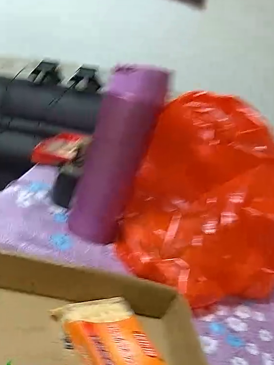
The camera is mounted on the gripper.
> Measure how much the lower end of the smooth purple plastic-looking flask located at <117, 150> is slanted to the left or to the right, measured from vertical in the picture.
To the left by 19°
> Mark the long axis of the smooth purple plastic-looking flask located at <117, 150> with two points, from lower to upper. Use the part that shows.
<87, 240> and <146, 63>
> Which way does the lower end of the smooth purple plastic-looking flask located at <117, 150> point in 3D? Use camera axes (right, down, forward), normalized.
(-0.35, 0.93, 0.14)
